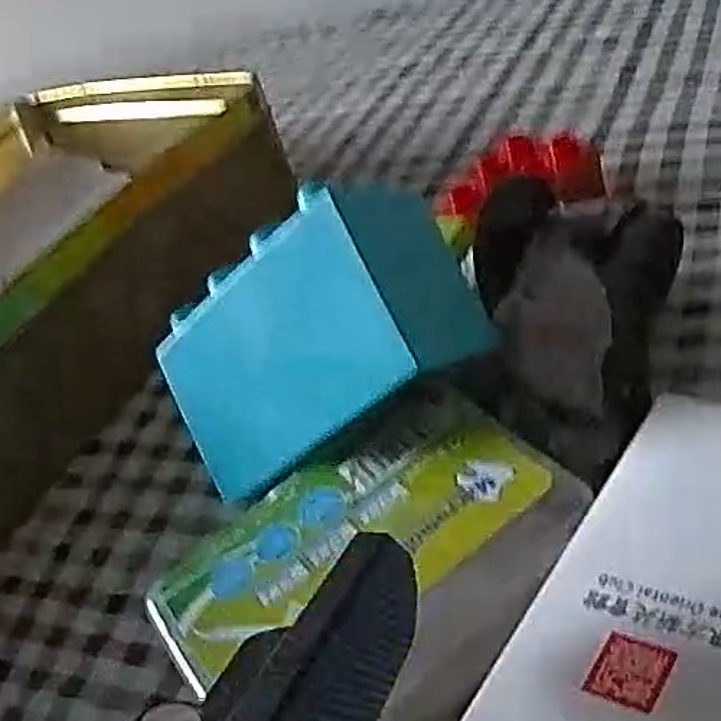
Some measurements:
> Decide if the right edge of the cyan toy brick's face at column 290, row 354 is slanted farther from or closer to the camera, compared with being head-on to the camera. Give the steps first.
Normal (right, down, forward): (-0.63, 0.14, -0.77)
Result: closer
